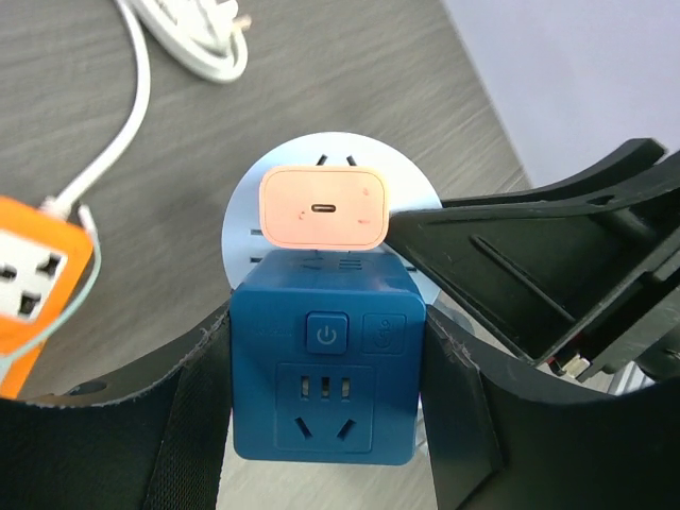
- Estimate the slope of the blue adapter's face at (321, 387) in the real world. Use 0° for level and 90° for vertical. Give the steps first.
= Normal (right, down, forward): (-0.01, 0.03, -1.00)
Up: (0.56, -0.16, -0.81)
Result: 37°
